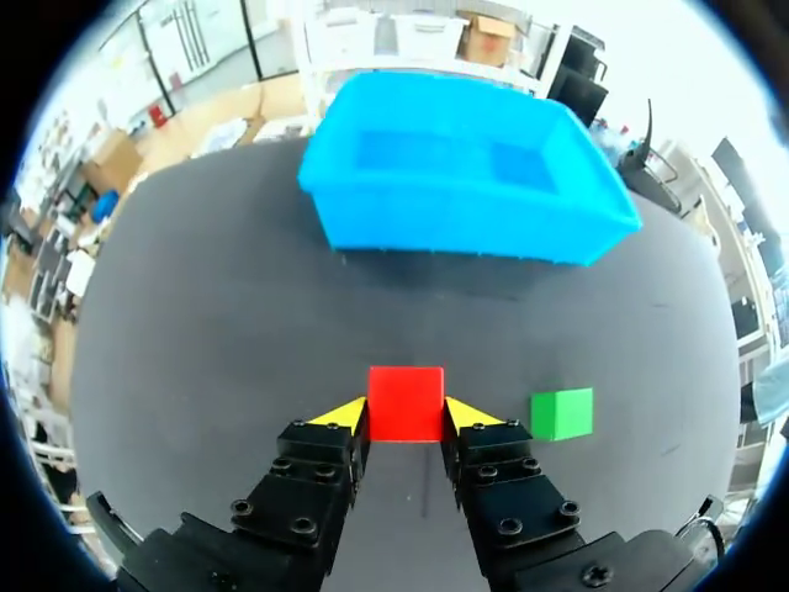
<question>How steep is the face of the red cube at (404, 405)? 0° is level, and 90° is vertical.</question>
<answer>7 degrees</answer>
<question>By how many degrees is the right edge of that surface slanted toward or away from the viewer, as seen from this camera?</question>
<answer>2 degrees toward</answer>
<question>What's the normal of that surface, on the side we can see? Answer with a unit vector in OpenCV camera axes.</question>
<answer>[-0.07, -0.30, -0.95]</answer>
